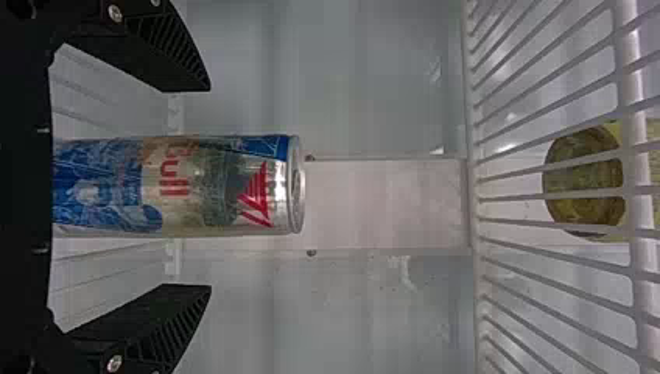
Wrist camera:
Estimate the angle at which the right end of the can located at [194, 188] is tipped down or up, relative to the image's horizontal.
0°
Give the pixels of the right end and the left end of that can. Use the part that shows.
[304, 187] and [52, 189]
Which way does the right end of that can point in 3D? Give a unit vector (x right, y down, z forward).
x=1.00, y=0.00, z=-0.03
